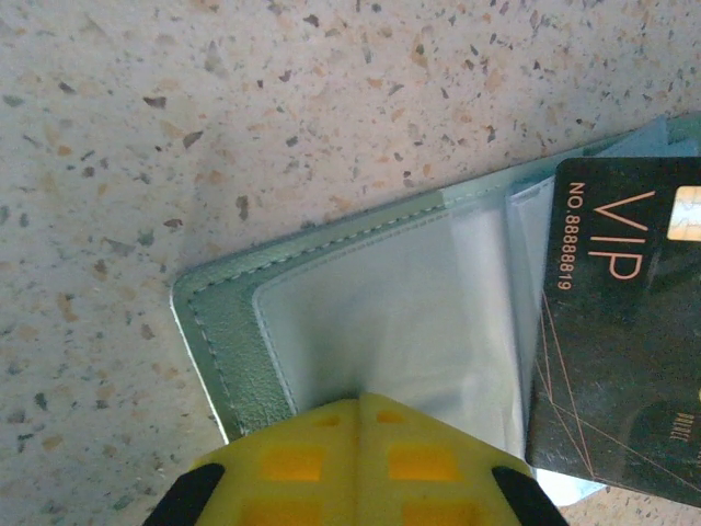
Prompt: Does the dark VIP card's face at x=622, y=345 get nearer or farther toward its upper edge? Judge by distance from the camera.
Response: nearer

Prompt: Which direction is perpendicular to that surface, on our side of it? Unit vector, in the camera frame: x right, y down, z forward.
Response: [-0.47, 0.28, -0.83]

